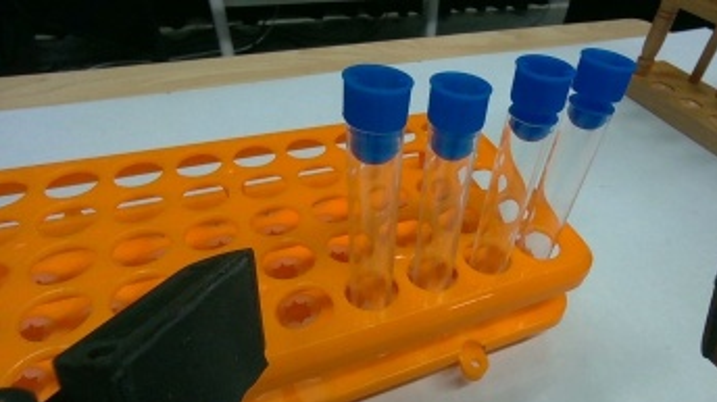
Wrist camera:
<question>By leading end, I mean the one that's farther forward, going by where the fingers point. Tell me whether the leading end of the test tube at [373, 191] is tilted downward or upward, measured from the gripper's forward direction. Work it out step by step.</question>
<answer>Ends: lower [369, 309]; upper [378, 66]
Axis, upper to lower (right, down, forward): x=-0.01, y=0.77, z=0.63
Fingers: x=0.17, y=-0.20, z=0.97
Result: Down.</answer>
